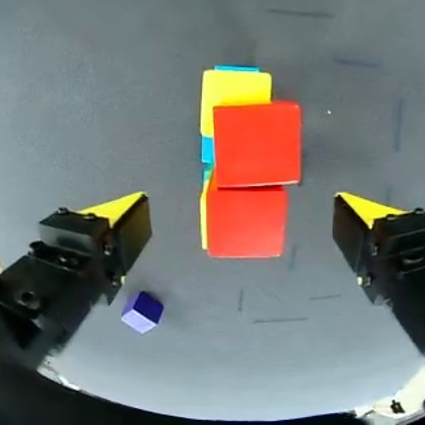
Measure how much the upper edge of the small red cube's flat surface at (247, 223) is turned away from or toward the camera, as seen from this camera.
30° toward
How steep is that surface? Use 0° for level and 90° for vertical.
3°
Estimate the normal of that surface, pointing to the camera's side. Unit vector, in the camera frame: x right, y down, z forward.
[-0.08, 0.46, -0.88]
